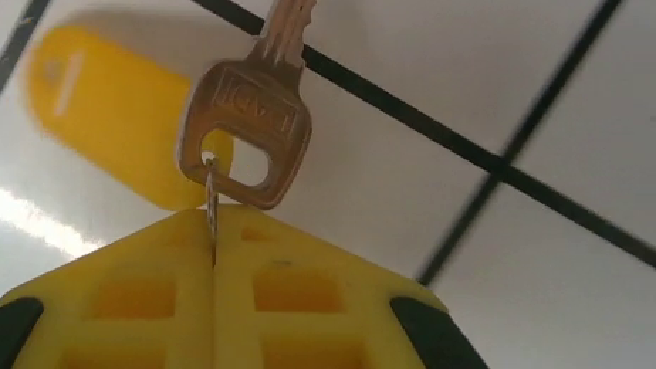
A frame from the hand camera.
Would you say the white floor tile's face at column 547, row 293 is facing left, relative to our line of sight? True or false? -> false
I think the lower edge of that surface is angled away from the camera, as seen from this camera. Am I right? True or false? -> true
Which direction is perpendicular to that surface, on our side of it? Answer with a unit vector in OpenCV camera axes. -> [0.19, 0.37, -0.91]
